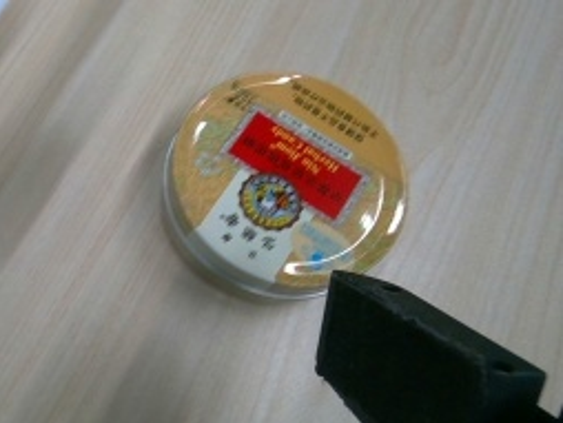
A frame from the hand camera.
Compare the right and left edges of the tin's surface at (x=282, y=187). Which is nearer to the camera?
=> Left
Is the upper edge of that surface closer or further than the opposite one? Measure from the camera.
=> Further
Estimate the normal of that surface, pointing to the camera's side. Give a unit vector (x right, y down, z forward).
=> (0.38, -0.37, -0.85)
